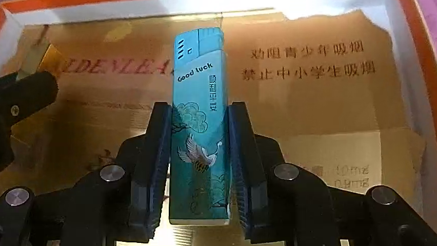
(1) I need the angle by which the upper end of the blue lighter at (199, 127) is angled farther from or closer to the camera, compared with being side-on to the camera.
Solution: 22° farther
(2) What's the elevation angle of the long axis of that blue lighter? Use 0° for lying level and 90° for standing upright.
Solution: 4°
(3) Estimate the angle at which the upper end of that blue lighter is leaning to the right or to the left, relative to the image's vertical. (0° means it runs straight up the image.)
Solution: 0°
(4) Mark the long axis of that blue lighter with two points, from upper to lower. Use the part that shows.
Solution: (198, 27) and (199, 225)
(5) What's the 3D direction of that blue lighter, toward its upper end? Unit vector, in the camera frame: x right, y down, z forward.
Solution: [-0.04, -0.94, 0.35]
